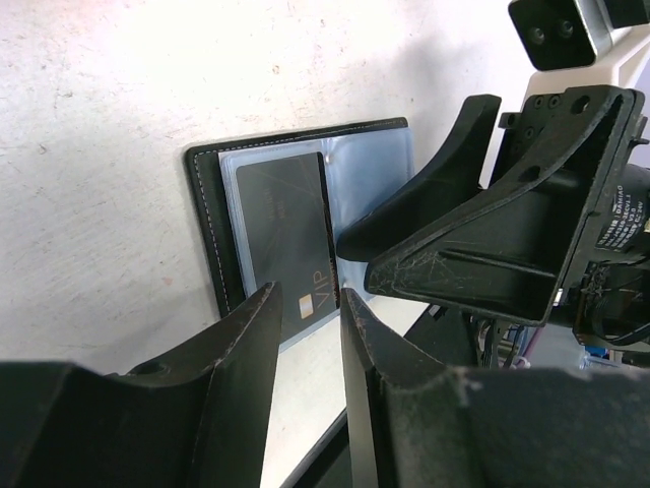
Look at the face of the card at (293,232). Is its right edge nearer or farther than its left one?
Farther.
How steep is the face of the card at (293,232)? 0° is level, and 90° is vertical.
3 deg.
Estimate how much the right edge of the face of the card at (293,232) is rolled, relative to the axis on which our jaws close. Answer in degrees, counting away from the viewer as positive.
48
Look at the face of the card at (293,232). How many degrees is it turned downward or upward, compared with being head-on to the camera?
Down by 3 deg.
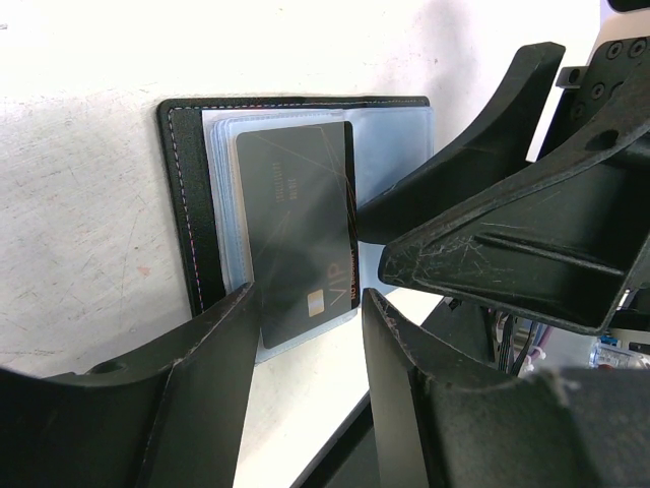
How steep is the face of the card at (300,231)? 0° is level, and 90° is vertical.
3 deg.
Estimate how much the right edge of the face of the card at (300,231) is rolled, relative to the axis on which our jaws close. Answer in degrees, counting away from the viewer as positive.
42
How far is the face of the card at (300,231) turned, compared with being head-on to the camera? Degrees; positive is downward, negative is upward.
9
